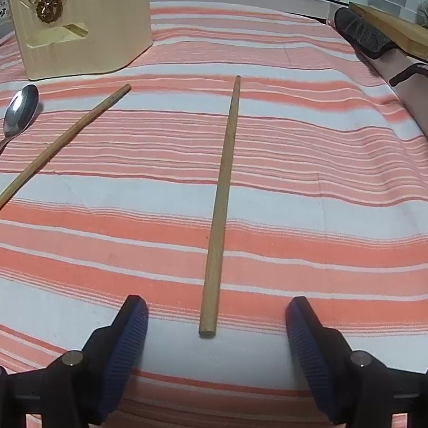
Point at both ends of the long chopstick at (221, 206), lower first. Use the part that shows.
(204, 337) and (237, 76)
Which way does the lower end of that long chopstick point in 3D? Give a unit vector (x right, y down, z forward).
[-0.11, 0.76, -0.64]
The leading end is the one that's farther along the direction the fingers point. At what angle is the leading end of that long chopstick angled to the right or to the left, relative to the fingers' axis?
8 degrees right
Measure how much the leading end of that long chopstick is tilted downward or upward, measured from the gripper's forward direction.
37 degrees up
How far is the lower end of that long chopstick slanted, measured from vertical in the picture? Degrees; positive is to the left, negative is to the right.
7
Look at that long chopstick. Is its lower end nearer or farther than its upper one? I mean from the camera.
nearer
